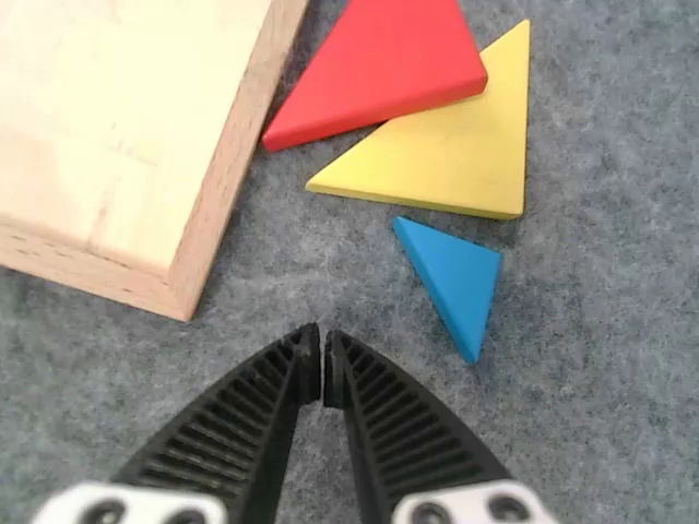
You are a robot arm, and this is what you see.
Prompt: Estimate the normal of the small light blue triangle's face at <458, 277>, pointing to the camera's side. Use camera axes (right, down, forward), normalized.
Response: x=0.20, y=-0.21, z=-0.96

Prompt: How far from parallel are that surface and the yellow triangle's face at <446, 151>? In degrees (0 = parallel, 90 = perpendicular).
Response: 4°.

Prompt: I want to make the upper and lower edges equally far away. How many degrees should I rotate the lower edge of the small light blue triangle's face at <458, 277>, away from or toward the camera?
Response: Turn it 11° away from the camera.

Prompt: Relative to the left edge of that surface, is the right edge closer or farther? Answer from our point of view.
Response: Farther.

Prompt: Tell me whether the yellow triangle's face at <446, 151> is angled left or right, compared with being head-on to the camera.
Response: Right.

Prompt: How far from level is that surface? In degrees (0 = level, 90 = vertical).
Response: 3°.

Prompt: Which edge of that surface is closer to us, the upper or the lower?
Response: The lower edge.

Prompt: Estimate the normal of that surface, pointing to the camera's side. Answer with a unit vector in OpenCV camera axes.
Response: x=0.18, y=-0.15, z=-0.97

